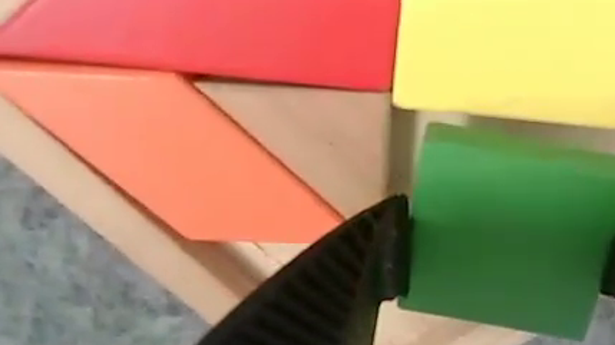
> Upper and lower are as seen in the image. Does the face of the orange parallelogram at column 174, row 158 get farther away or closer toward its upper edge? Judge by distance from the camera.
closer
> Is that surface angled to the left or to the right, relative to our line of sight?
left
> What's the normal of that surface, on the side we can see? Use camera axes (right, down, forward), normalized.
[-0.13, 0.48, -0.86]
